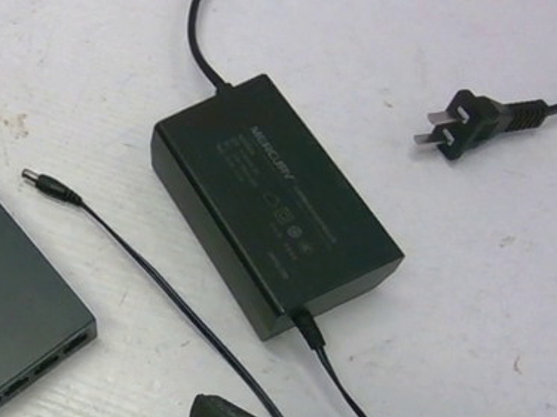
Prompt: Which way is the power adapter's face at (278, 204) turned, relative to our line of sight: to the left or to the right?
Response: right

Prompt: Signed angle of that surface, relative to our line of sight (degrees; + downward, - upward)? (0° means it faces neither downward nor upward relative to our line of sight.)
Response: -30

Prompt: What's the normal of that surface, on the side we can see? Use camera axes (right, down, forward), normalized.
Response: (0.18, -0.49, -0.85)

